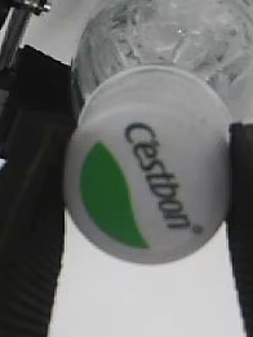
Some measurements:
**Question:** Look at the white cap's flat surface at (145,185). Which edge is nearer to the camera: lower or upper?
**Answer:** Upper

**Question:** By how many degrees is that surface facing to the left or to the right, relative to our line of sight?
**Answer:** 6 deg left

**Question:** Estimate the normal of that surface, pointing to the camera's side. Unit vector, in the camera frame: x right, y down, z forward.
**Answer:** x=-0.14, y=0.30, z=-0.95

